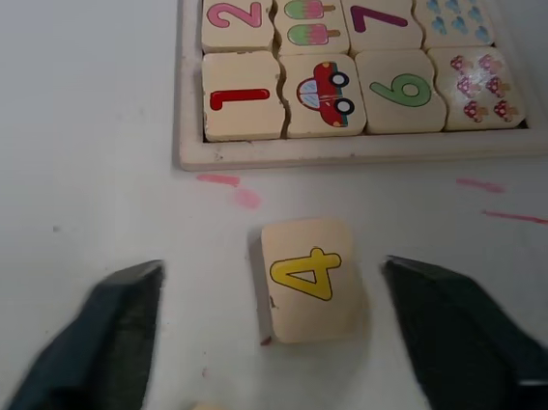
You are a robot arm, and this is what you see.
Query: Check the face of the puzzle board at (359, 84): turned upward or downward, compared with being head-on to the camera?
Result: upward
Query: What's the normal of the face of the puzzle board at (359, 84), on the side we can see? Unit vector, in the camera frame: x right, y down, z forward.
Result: x=0.07, y=-0.42, z=-0.91
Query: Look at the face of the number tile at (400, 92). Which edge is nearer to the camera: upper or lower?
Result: the lower edge
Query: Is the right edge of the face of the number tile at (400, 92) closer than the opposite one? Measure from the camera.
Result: no
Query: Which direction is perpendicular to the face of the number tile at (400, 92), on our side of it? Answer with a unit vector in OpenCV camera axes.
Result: x=0.07, y=-0.43, z=-0.90
